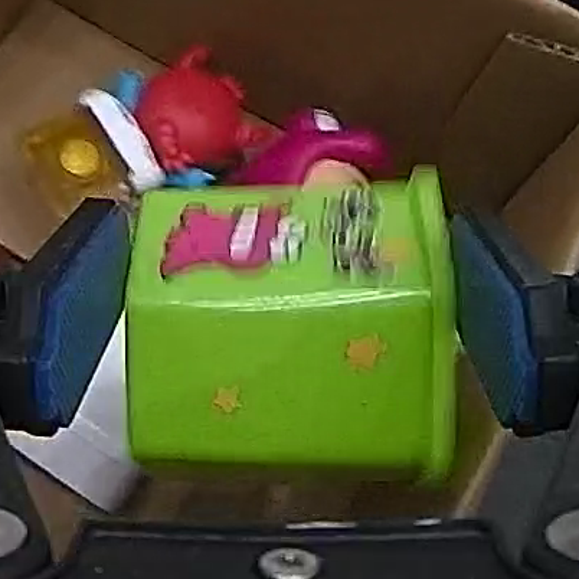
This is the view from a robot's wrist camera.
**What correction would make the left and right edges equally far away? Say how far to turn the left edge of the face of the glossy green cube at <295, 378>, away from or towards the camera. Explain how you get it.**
Normal (right, down, forward): (-0.08, 0.23, -0.97)
Result: turn it 4° towards the camera

